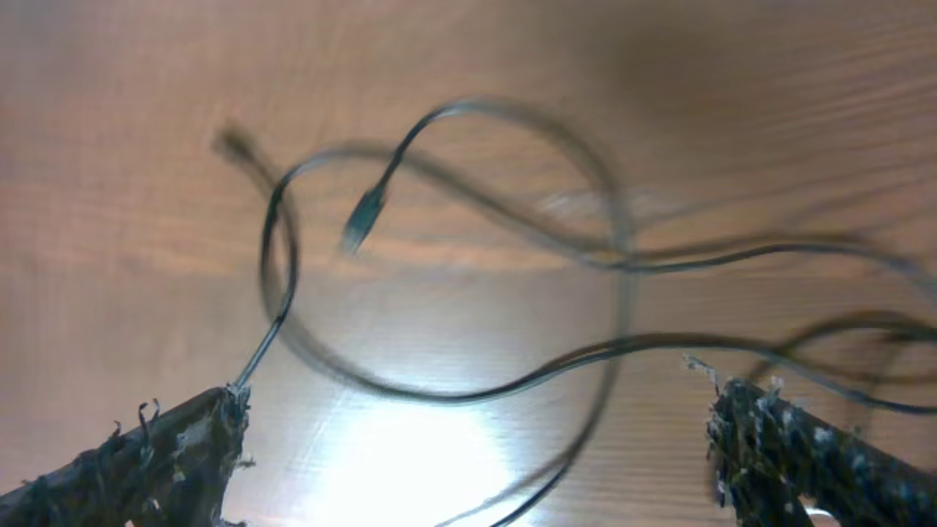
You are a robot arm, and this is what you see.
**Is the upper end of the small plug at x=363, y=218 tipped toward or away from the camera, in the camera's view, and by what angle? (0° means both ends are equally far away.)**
6° toward the camera

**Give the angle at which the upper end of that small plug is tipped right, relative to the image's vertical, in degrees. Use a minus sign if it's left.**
30

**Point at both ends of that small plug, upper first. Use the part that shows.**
x=382, y=185 and x=344, y=251

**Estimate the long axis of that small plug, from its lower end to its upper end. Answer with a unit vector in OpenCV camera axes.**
x=0.51, y=-0.86, z=-0.07

